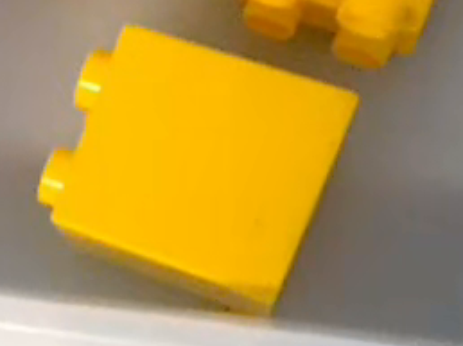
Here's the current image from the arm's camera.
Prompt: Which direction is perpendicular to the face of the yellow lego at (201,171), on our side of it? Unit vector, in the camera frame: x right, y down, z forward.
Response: [-0.03, -0.21, -0.98]

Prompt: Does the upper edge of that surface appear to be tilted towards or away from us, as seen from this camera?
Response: Away

